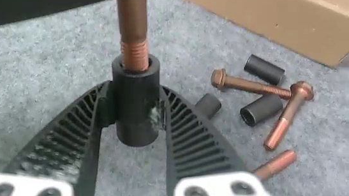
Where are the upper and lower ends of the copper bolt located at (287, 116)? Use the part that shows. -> (307, 83) and (267, 150)
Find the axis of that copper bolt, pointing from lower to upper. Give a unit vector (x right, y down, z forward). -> [0.61, -0.71, 0.34]
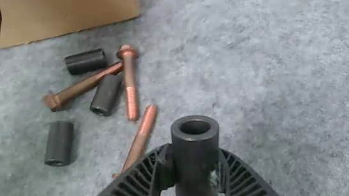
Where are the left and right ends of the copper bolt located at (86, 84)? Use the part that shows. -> (47, 106) and (122, 63)
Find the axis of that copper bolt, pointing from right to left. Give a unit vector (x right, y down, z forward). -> [-0.79, 0.54, -0.28]
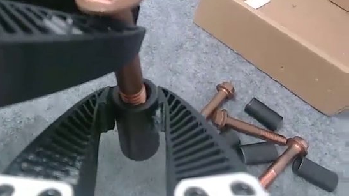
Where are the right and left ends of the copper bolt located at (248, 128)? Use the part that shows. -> (286, 142) and (213, 116)
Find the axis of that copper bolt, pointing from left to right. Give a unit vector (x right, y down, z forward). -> [0.93, 0.33, 0.15]
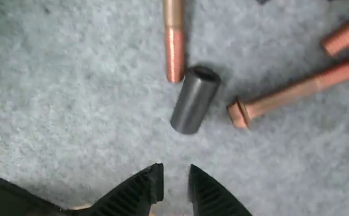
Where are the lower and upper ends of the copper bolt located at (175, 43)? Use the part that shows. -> (176, 82) and (174, 0)
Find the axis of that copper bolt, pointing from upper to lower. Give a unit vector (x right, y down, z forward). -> [0.02, 0.84, 0.55]
